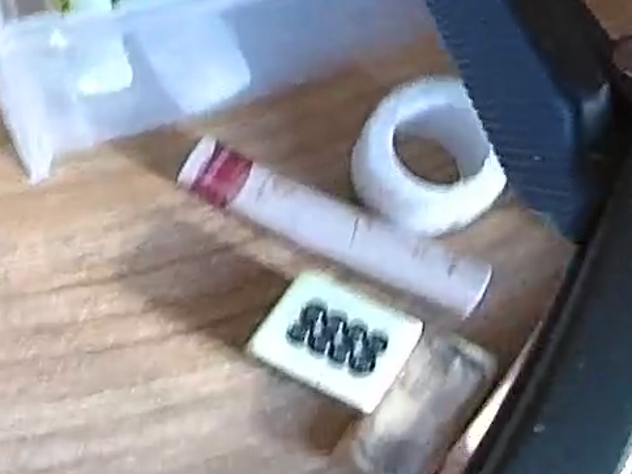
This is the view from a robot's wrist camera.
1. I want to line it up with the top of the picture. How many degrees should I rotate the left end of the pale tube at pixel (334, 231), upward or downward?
turn it down by 26°
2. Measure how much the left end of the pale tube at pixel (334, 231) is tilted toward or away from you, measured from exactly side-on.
toward by 3°
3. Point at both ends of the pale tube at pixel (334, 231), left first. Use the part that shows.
(189, 154) and (483, 295)
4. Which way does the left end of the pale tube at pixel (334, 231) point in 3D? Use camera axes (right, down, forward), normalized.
(-0.87, -0.49, -0.03)
